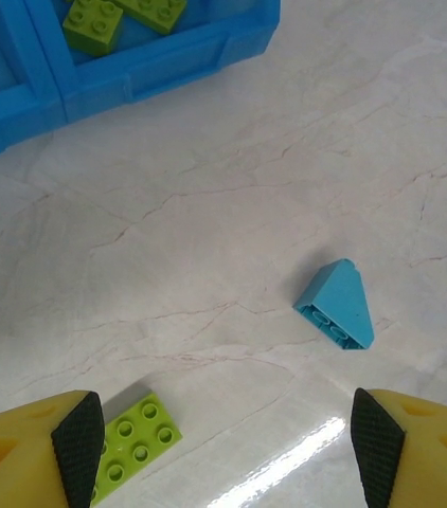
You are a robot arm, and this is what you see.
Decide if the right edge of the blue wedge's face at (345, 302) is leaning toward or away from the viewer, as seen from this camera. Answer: away
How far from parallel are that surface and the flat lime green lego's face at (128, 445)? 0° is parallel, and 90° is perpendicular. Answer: 1 deg
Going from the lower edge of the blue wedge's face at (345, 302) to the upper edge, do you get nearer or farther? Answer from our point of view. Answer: farther
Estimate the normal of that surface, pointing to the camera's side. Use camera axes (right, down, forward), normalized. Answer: x=0.20, y=-0.27, z=-0.94
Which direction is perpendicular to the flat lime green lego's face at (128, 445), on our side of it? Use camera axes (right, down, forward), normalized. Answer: x=0.21, y=-0.25, z=-0.95
